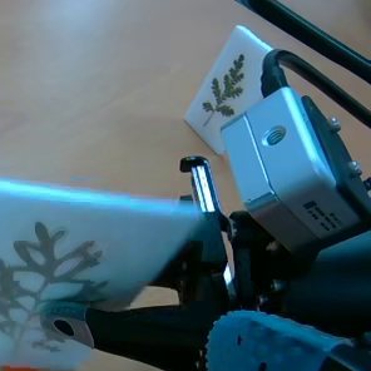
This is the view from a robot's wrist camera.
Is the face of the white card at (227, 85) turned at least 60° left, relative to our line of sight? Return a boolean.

false

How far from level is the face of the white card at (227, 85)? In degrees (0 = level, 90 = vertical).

77°

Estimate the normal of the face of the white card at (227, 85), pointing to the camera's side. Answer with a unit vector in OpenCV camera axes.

x=-0.63, y=-0.01, z=-0.78

